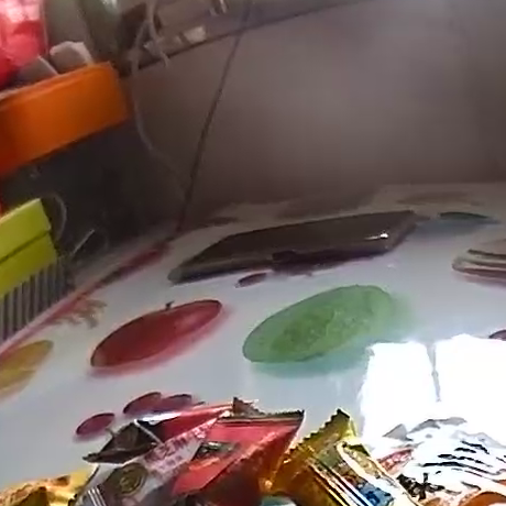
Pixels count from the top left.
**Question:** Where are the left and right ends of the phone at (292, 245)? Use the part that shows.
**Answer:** (168, 268) and (419, 231)

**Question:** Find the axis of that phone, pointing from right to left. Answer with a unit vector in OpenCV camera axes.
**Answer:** (-0.85, 0.13, 0.51)

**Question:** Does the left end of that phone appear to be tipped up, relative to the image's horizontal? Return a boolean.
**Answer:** false

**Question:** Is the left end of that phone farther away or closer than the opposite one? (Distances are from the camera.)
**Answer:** farther away

